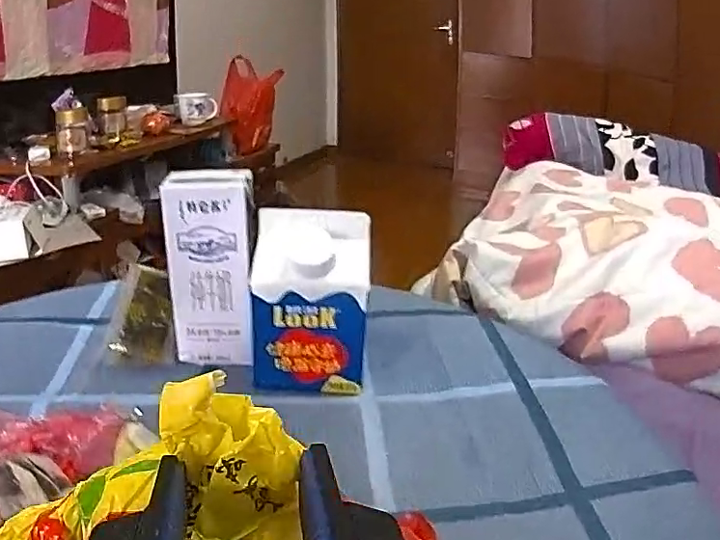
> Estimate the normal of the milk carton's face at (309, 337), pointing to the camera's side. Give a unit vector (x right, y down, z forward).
(0.02, 0.33, -0.94)
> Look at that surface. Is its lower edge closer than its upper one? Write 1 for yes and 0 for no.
0
